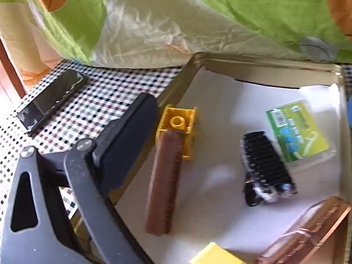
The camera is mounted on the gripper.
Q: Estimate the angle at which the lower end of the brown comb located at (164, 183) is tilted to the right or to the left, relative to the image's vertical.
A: 10° left.
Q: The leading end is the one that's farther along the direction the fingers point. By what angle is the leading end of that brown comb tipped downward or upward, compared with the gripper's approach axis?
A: 37° up.
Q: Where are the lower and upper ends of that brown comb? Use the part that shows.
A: (157, 235) and (175, 129)
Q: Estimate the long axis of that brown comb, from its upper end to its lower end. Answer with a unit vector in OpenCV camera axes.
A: [-0.23, 0.96, -0.15]
